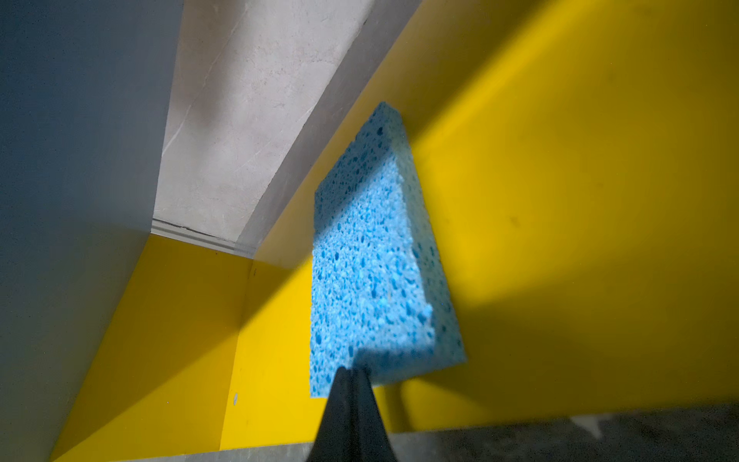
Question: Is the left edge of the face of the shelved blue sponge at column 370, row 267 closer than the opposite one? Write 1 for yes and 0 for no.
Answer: 0

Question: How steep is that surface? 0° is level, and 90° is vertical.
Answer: 1 degree

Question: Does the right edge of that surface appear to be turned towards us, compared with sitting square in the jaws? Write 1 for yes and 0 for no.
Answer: 1

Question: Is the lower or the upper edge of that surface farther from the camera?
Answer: Upper

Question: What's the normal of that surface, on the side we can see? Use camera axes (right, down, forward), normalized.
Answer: x=-0.77, y=-0.28, z=-0.57

